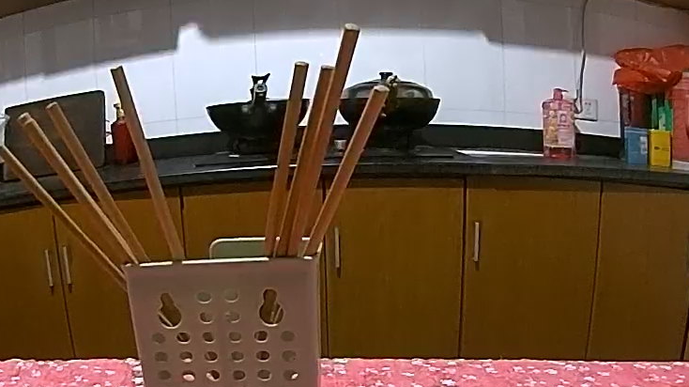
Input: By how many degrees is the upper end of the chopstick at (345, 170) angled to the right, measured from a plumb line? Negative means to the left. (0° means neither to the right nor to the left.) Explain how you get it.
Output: Ends: upper (383, 85); lower (308, 257)
Axis, lower to upper (right, down, forward): (0.36, -0.83, -0.42)
Up: (-0.01, -0.99, -0.11)
Result: 23
